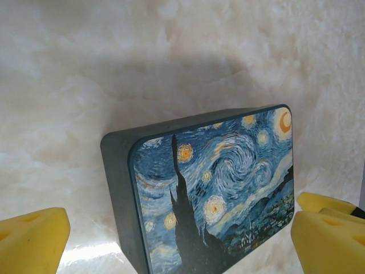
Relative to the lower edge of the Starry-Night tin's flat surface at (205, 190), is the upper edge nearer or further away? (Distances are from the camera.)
nearer
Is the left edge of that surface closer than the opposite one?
yep
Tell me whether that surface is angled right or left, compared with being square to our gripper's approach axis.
right
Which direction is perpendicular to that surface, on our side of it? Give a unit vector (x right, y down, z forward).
x=0.56, y=0.09, z=-0.82
